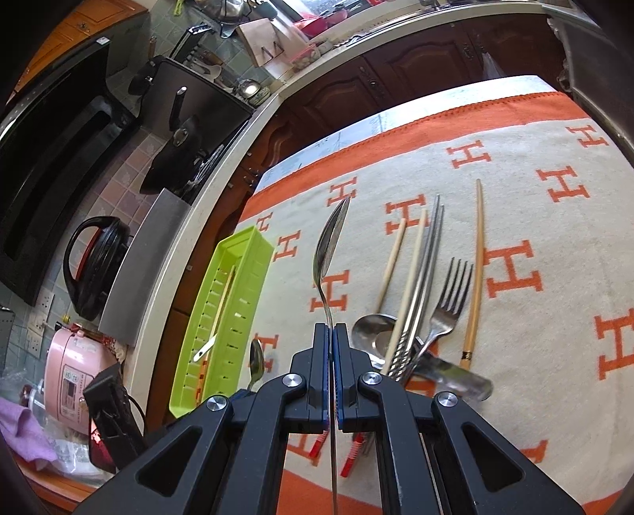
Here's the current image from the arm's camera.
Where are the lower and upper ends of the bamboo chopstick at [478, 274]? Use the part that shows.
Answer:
[463, 369] and [478, 178]
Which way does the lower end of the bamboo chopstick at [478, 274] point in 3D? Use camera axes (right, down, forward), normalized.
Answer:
x=-0.34, y=0.87, z=-0.37
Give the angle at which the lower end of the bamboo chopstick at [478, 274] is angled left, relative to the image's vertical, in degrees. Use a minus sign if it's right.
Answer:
4
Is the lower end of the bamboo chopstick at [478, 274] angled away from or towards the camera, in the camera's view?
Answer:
Towards the camera
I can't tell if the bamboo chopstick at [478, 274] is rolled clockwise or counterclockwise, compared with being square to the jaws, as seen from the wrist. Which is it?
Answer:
Clockwise
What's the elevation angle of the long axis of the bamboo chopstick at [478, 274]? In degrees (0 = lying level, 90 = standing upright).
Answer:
1°
